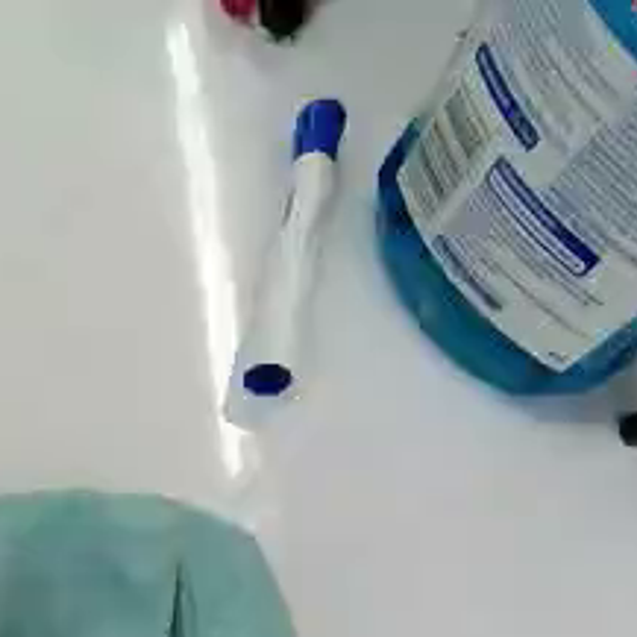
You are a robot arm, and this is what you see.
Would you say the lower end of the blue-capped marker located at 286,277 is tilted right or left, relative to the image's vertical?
left
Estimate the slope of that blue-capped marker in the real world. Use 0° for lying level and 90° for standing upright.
3°
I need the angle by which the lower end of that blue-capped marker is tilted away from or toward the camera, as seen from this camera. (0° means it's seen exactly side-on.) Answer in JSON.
{"direction": "toward", "degrees": 44}
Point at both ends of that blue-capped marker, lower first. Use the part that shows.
249,425 and 330,98
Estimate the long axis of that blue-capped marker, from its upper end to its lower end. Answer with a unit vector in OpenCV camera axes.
[-0.11, 0.75, -0.65]
